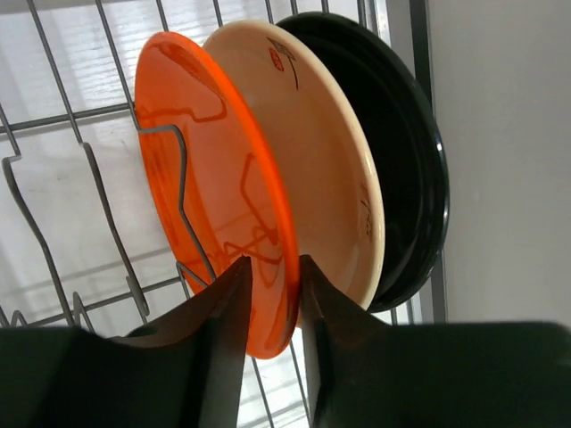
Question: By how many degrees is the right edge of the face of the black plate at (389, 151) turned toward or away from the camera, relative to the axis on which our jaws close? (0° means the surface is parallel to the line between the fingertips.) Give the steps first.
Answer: Normal (right, down, forward): x=-0.71, y=0.30, z=-0.64
Line between the fingertips: x=1.00, y=-0.01, z=-0.01
Result: 45 degrees toward.

